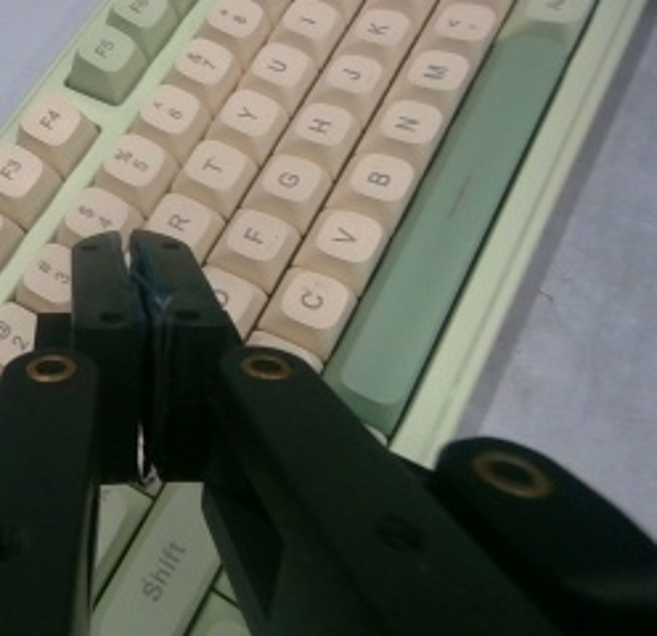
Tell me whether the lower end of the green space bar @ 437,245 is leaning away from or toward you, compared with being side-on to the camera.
toward
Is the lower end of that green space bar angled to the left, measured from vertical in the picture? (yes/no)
yes
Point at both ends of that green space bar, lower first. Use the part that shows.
354,418 and 538,35
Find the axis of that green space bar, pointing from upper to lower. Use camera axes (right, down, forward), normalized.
x=-0.39, y=0.81, z=-0.43
